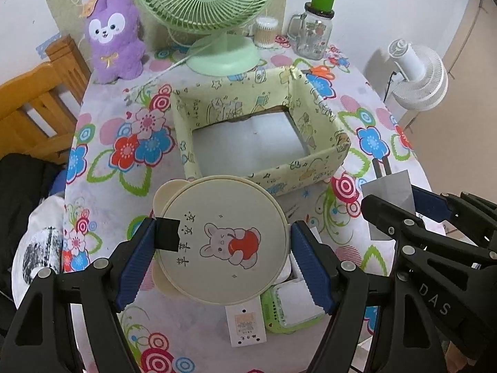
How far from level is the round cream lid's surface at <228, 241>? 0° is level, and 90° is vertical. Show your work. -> Normal (right, down, forward): (0.15, -0.18, -0.97)
Up: (0.08, -0.37, -0.92)
Result: 12°
